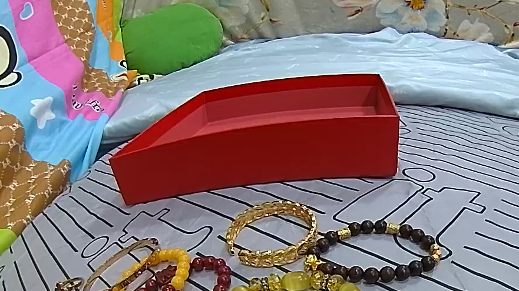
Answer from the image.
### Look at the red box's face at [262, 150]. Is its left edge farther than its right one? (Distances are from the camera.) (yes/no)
Yes

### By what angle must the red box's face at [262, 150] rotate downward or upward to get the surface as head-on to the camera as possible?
Turn it 24 deg up

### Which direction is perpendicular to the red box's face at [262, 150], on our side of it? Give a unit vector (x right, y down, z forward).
[-0.20, 0.38, -0.90]

